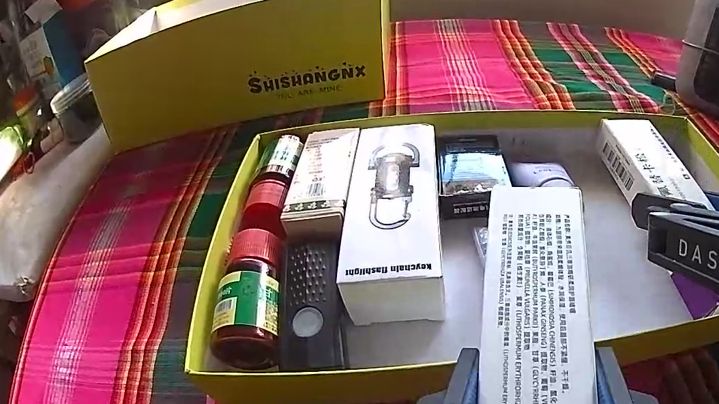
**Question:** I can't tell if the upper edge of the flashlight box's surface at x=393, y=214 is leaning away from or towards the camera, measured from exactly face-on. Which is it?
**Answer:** Away

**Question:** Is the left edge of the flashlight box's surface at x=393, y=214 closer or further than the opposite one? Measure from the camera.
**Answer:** Further

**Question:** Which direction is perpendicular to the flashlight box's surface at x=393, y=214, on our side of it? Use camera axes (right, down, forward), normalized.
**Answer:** (-0.16, -0.74, -0.66)

